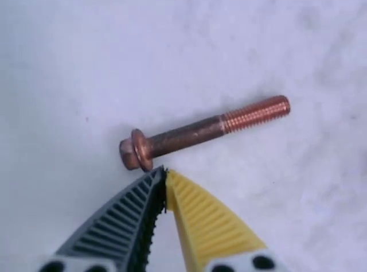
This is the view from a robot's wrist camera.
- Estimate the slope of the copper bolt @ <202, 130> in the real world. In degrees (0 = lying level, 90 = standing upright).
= 3°
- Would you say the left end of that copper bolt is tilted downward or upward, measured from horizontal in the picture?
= Down
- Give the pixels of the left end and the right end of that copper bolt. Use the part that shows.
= <121, 157> and <289, 102>
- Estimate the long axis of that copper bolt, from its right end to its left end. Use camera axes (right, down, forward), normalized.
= x=-0.94, y=0.31, z=0.12
